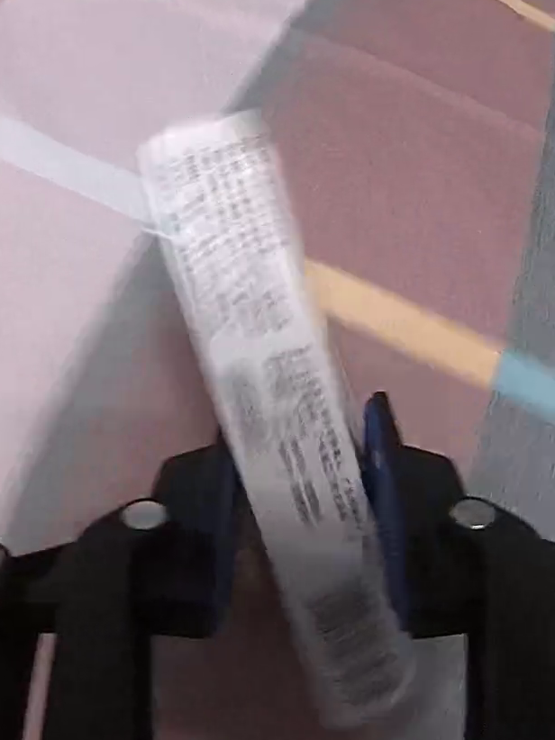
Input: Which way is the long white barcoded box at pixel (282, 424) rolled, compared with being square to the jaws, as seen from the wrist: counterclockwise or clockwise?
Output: Counterclockwise
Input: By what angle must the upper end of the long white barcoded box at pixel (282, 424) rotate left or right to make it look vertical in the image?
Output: Turn it right by 17°
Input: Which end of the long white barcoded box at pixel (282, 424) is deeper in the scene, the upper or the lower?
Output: Lower
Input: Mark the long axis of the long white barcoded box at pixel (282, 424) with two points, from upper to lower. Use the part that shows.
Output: (200, 120) and (378, 718)
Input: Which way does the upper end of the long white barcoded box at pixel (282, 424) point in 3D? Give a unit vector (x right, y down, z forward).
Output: [-0.27, -0.96, -0.12]
